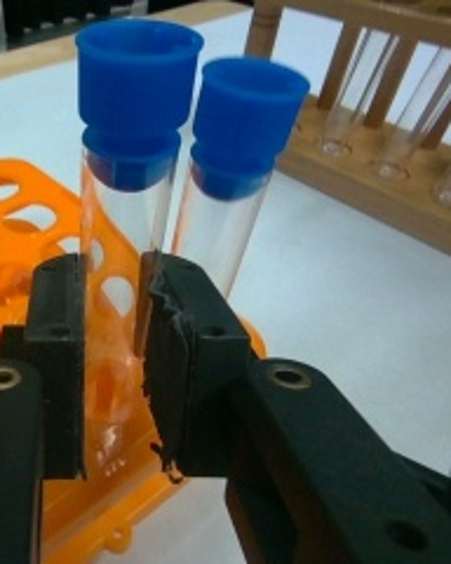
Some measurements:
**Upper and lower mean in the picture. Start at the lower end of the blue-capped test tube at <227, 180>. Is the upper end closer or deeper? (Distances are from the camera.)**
closer

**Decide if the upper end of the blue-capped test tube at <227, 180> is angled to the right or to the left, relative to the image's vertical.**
to the right

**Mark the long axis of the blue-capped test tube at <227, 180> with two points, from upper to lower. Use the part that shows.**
<259, 59> and <198, 290>

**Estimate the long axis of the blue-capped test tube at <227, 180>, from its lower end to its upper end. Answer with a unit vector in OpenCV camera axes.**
(0.20, -0.63, -0.75)

